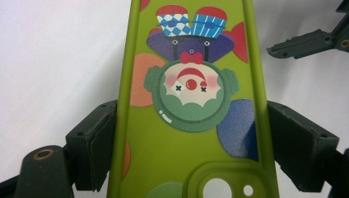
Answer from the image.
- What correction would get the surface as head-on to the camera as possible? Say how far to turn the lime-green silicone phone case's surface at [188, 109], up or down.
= turn it 15 degrees down
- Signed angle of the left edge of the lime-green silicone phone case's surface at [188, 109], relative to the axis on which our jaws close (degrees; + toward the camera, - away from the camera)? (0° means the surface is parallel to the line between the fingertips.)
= 2
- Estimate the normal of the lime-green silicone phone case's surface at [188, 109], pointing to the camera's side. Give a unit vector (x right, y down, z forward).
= (0.03, -0.31, -0.95)
